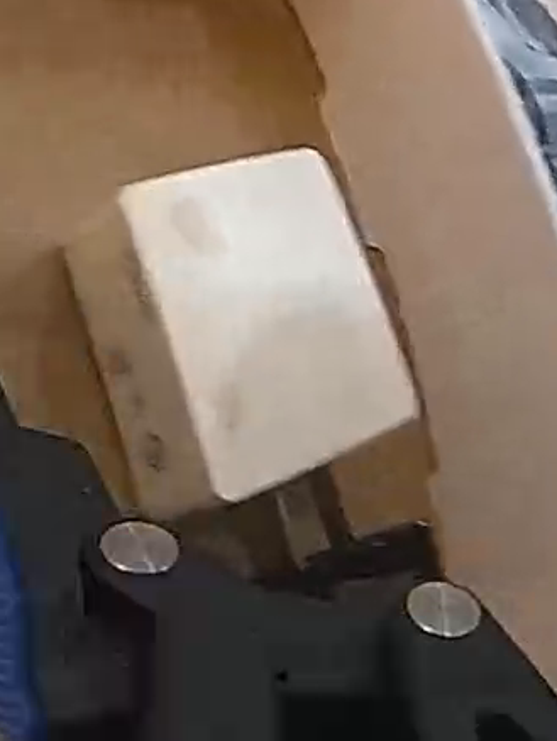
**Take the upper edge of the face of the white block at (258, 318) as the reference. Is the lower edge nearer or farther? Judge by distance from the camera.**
nearer

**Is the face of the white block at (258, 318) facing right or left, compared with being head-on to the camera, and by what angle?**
right by 37 deg

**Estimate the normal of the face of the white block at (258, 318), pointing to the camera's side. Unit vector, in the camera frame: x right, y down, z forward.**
(0.60, -0.27, -0.76)

